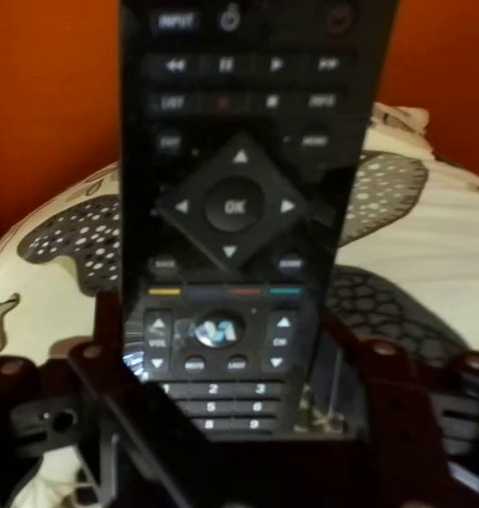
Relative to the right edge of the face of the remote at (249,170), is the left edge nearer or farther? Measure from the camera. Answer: Nearer.
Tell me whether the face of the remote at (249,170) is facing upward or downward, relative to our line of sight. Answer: Downward.
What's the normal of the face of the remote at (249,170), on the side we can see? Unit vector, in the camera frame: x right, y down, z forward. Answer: [0.14, 0.48, -0.87]
